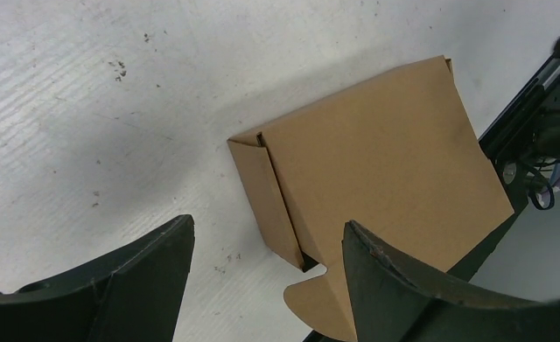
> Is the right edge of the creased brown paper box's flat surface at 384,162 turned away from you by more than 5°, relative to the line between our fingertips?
yes
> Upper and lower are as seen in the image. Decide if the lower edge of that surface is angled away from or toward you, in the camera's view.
toward me
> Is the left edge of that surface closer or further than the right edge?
closer
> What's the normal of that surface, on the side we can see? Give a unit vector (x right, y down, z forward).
(0.42, -0.11, -0.90)
